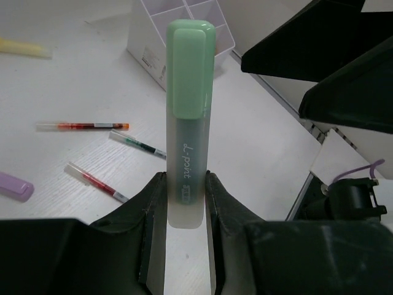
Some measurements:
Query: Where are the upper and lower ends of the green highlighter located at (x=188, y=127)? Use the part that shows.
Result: (x=190, y=19) and (x=186, y=228)
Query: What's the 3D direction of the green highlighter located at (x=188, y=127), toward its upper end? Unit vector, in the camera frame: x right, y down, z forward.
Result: x=0.03, y=-0.92, z=-0.40
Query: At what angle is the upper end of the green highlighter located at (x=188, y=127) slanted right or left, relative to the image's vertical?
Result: right by 1°
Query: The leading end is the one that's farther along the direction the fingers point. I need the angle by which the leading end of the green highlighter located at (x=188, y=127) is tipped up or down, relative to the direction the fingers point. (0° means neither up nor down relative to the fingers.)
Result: up by 63°
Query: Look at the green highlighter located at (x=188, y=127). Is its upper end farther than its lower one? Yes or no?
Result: no
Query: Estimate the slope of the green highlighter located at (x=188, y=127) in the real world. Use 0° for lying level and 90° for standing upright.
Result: 47°
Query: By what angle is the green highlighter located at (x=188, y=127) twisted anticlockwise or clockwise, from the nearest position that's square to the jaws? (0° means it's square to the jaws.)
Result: clockwise by 3°
